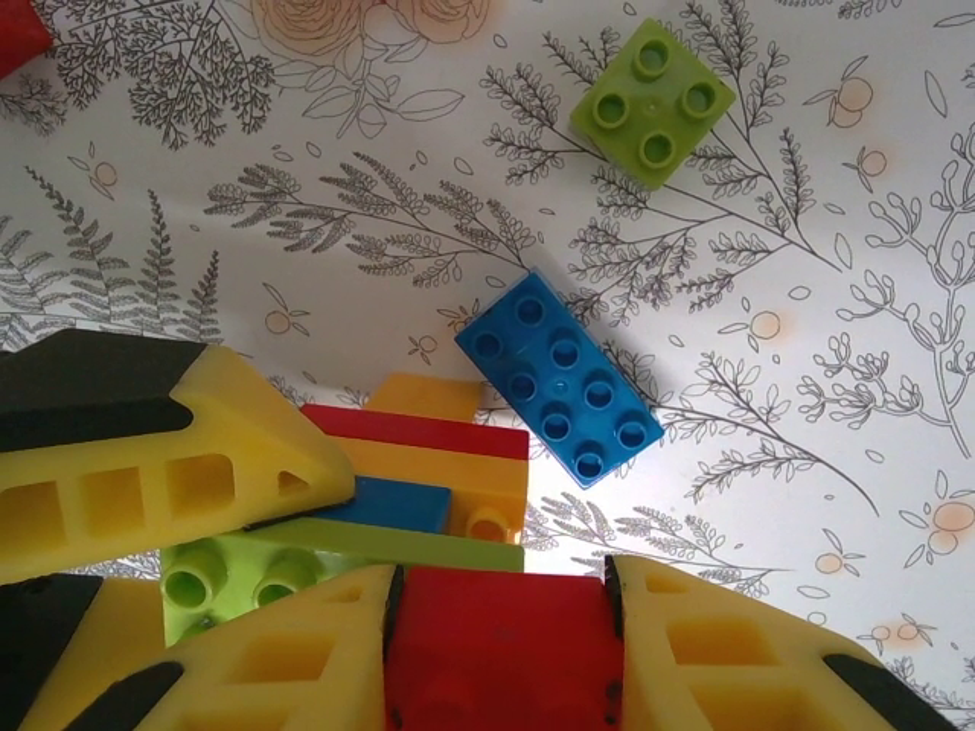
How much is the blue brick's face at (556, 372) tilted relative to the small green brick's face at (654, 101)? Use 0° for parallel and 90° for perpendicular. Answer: 3°
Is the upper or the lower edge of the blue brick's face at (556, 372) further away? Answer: Lower
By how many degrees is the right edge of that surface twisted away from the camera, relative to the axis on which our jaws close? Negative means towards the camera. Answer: -5
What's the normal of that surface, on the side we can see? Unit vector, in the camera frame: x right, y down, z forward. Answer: [-0.08, 0.24, -0.97]
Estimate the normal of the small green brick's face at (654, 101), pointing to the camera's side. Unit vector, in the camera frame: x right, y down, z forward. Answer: [-0.14, 0.23, -0.96]
